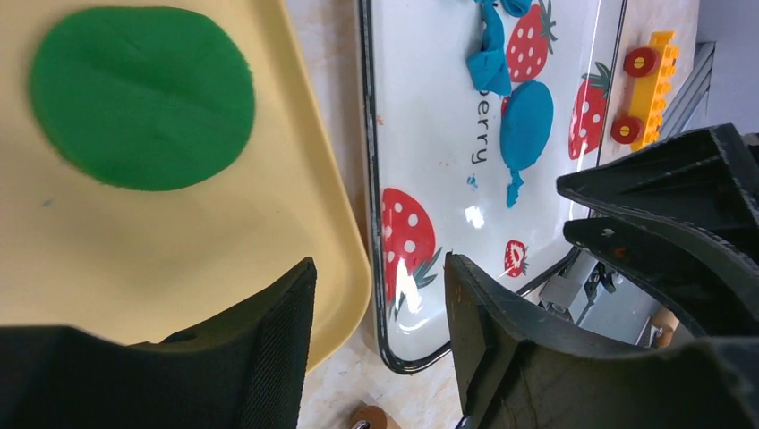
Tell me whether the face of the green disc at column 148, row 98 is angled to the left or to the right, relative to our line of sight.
right
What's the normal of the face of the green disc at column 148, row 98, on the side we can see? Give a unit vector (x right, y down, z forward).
[0.65, 0.27, -0.71]
